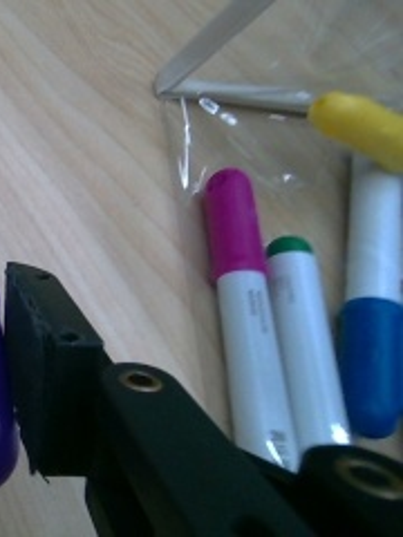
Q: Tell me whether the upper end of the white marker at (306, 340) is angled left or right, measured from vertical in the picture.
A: left
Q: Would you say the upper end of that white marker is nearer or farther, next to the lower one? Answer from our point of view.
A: farther
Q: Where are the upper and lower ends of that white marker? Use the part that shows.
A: (286, 236) and (328, 452)
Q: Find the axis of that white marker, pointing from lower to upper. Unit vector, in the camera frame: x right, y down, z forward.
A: [-0.07, -0.86, 0.50]
